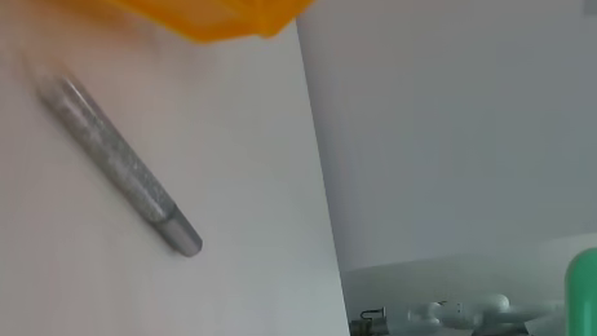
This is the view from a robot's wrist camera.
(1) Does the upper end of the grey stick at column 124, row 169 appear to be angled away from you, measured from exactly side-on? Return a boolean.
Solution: False
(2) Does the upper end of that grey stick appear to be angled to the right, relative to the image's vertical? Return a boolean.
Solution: False
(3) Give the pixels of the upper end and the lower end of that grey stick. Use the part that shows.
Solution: column 48, row 75 and column 195, row 255
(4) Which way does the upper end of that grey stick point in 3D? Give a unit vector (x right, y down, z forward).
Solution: x=-0.33, y=-0.63, z=-0.70
